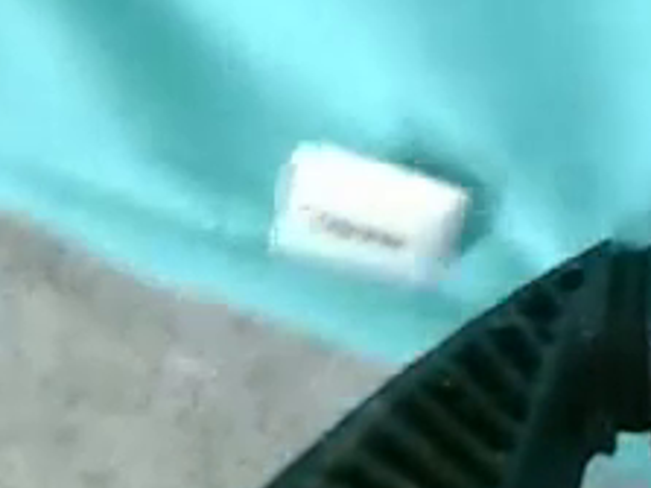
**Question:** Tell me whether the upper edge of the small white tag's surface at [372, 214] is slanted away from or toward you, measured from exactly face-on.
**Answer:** toward me

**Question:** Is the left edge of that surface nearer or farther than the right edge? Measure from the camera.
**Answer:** farther

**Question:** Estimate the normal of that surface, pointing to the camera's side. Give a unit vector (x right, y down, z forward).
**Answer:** x=-0.43, y=0.60, z=-0.67

